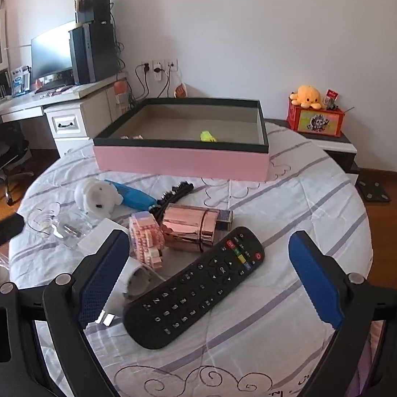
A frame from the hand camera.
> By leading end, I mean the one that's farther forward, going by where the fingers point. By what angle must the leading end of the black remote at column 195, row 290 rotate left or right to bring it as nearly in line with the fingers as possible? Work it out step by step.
Ends: right column 255, row 235; left column 131, row 338
Axis, left to right (right, down, forward): x=0.72, y=-0.47, z=0.51
Fingers: x=0.04, y=-0.36, z=0.93
Result: turn it left by 46°
